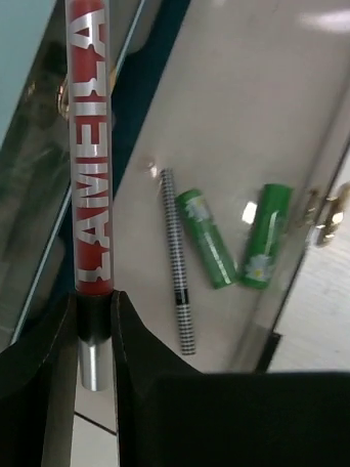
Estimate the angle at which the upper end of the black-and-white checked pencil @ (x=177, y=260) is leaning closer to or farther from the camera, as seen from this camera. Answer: 3° farther.
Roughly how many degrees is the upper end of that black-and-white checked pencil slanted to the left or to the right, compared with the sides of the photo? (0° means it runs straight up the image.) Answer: 7° left.
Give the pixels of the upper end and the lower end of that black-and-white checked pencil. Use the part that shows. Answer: (x=165, y=168) and (x=188, y=354)
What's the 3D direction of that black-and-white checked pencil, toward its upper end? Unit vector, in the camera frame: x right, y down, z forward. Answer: x=-0.12, y=-0.99, z=0.11
